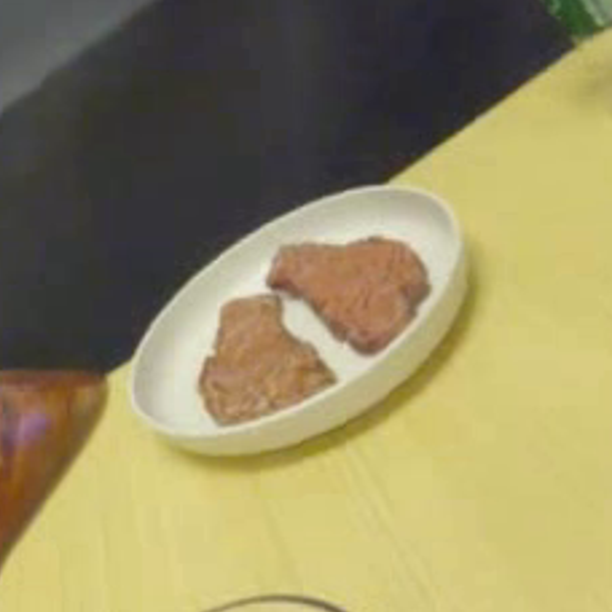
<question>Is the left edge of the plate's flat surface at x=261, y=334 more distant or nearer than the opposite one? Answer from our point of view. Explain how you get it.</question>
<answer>Normal (right, down, forward): [-0.47, -0.73, -0.50]
Result: more distant</answer>
